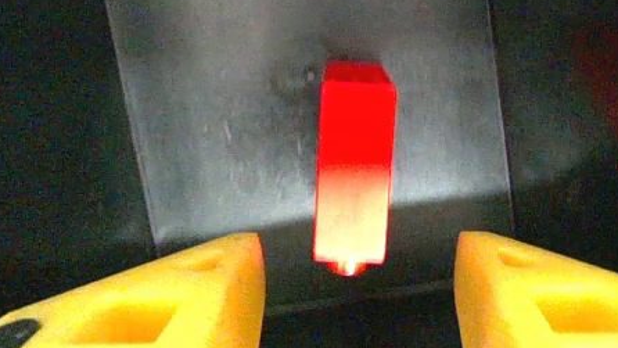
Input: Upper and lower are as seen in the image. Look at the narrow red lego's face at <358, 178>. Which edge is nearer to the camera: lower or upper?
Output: the upper edge
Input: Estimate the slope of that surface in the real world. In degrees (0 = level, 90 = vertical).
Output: 3°
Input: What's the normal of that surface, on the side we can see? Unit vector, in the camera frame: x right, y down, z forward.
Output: (-0.08, 0.30, -0.95)
